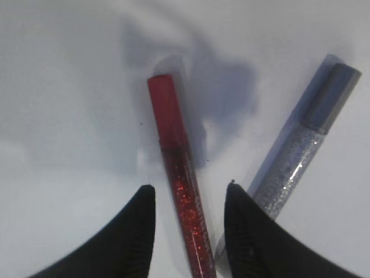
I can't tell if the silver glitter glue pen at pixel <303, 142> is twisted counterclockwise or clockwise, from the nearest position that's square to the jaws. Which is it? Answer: CW
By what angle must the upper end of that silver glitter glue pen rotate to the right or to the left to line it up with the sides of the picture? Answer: turn it 31 deg left
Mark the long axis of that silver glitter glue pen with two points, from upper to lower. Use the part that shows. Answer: <349, 66> and <262, 211>
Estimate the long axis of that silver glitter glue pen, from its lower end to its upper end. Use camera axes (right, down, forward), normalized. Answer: (0.42, -0.87, -0.27)
